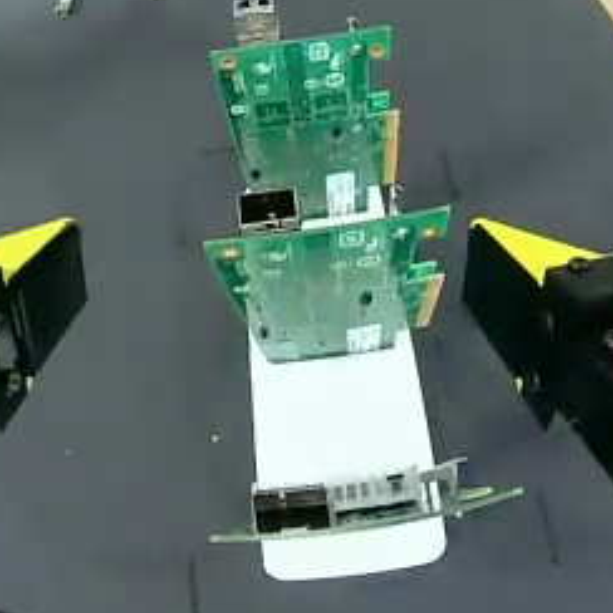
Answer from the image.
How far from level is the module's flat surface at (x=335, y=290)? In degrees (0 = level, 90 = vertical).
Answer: 90°
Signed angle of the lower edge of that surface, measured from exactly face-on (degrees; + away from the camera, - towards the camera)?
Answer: 68
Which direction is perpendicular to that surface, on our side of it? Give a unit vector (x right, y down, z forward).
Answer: x=0.09, y=0.93, z=-0.36
